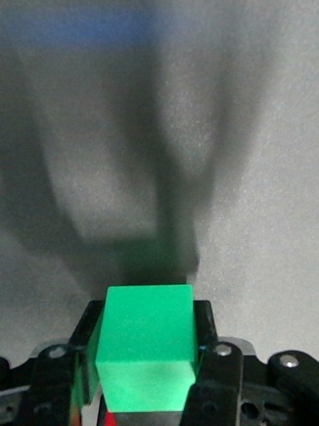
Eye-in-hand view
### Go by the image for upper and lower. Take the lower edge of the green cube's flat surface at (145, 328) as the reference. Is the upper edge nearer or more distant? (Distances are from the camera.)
More distant

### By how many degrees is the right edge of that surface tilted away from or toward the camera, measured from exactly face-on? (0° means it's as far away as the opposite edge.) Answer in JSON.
{"direction": "toward", "degrees": 5}

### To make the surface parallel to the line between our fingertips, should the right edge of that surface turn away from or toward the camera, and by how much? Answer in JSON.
{"turn": "none", "degrees": 0}

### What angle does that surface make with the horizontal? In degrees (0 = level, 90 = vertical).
90°

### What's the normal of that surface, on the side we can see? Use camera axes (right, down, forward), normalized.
[-0.04, -0.78, -0.62]

